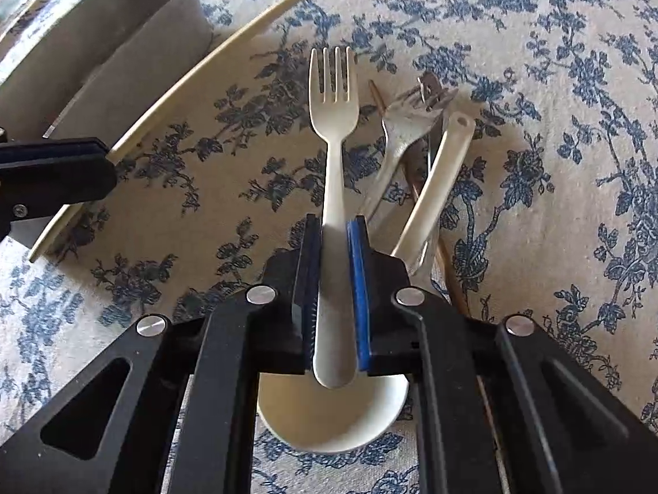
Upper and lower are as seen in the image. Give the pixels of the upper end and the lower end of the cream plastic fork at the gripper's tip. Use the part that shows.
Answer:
(334, 48) and (336, 388)
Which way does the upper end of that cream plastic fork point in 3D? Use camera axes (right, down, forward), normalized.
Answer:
[0.01, -0.84, 0.54]
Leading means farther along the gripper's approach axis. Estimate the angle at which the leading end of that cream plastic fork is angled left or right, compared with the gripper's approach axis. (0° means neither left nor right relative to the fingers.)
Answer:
0°
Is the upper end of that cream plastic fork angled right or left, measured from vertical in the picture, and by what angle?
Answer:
0°
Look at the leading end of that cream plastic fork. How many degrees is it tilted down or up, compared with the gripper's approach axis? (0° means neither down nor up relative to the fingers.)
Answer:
up by 25°
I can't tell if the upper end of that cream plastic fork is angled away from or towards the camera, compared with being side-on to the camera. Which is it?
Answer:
away from the camera
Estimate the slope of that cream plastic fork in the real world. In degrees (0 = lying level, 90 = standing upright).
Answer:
15°
